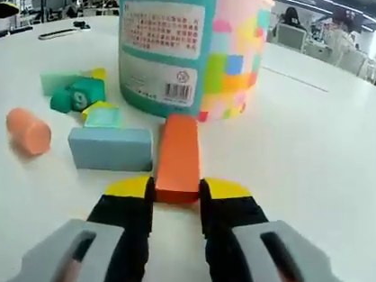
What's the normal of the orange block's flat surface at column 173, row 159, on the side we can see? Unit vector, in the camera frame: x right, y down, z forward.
(0.19, -0.76, -0.63)
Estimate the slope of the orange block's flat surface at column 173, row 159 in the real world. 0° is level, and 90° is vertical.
3 degrees.
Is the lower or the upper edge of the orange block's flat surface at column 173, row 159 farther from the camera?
The upper edge.
